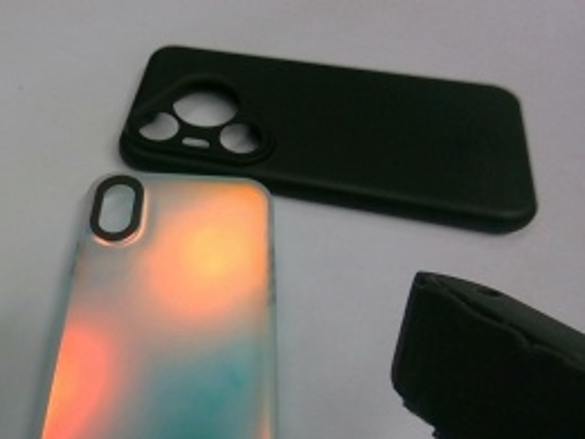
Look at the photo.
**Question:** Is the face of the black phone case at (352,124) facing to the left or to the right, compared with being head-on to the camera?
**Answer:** Right.

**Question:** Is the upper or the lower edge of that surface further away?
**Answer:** Upper.

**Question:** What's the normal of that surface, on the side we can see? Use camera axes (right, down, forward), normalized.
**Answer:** x=0.25, y=-0.56, z=-0.79

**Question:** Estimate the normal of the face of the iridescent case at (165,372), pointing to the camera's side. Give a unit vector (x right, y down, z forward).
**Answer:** x=0.25, y=-0.56, z=-0.79

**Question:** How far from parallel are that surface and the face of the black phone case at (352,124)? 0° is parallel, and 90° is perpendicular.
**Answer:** 0 deg.

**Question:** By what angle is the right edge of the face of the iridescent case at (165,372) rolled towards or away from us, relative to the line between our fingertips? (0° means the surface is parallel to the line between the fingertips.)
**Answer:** 3 deg towards.

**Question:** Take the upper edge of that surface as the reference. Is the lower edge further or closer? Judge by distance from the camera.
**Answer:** Closer.

